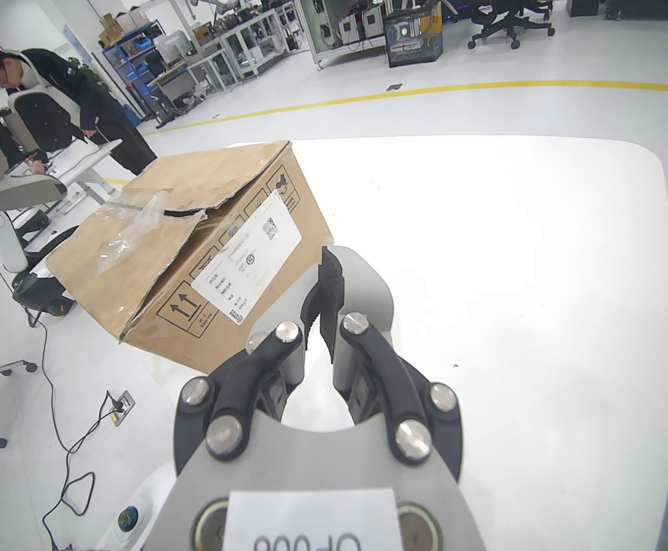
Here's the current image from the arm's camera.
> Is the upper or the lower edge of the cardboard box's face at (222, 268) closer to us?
the upper edge
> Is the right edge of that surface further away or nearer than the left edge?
further away
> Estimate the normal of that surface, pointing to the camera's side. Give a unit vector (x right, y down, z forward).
x=0.83, y=0.21, z=-0.52
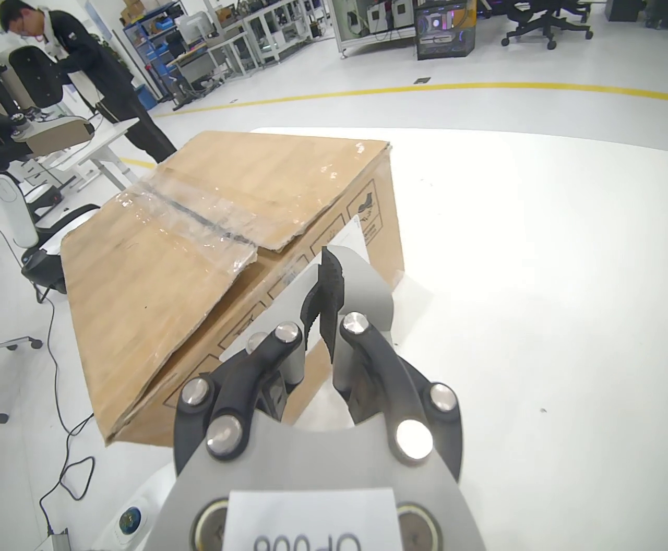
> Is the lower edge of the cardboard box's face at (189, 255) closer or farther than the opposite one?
closer
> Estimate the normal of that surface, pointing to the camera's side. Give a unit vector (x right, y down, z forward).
x=-0.27, y=-0.56, z=-0.78
